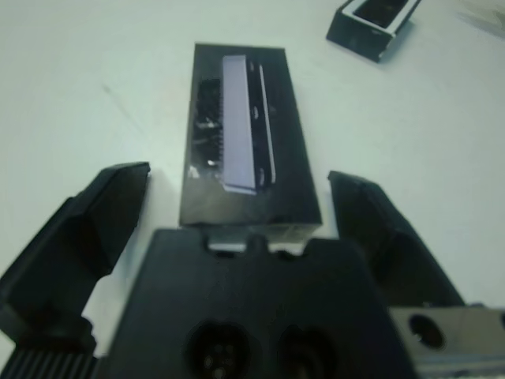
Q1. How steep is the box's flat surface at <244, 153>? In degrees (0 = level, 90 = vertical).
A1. 1 degree

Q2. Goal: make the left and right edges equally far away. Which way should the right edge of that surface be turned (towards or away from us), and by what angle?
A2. Turn it 6 degrees towards us

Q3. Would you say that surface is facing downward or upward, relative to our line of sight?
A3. Up

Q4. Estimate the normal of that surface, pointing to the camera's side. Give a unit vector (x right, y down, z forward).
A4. x=0.12, y=-0.46, z=-0.88

